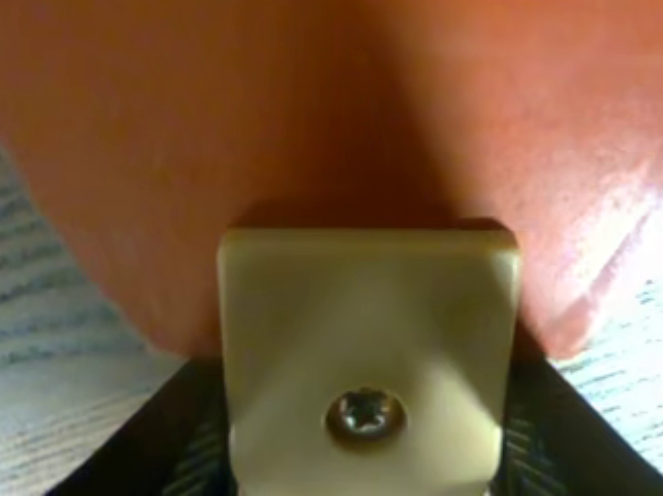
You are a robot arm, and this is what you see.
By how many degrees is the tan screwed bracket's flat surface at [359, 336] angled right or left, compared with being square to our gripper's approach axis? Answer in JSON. {"direction": "right", "degrees": 1}
